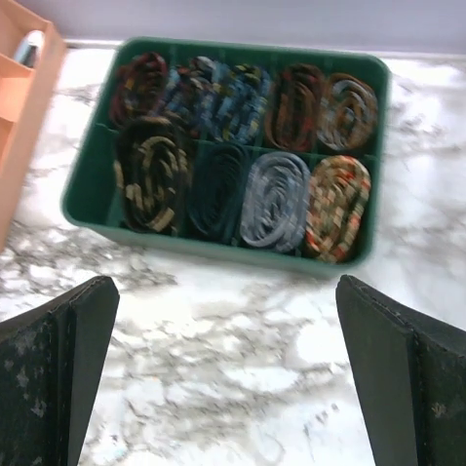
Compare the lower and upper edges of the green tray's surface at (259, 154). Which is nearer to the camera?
the lower edge
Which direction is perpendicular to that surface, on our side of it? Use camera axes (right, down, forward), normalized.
x=-0.12, y=-0.32, z=-0.94
